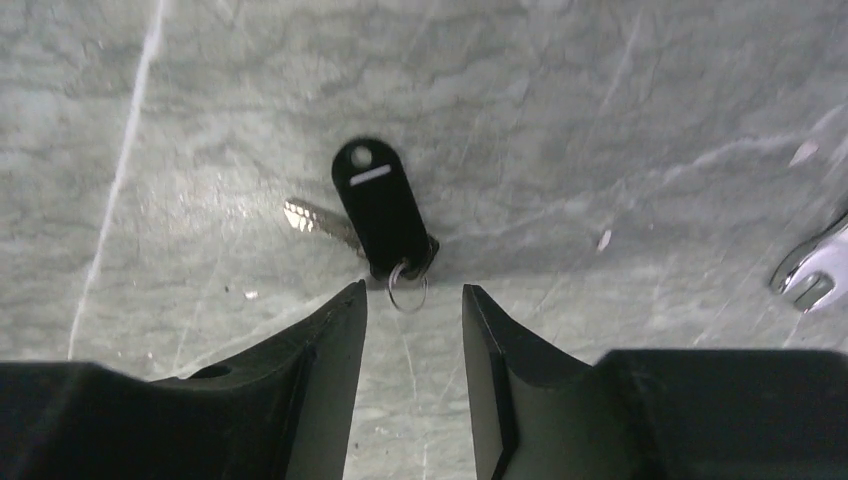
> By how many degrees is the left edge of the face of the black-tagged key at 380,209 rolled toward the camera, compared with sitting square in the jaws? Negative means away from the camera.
7
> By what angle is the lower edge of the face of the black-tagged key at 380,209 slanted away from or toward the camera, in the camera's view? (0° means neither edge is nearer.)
Away from the camera by 23°
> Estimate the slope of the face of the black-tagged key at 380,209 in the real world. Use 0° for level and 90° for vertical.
2°
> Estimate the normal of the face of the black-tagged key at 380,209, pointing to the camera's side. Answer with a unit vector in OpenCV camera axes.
(0.09, 0.45, -0.89)
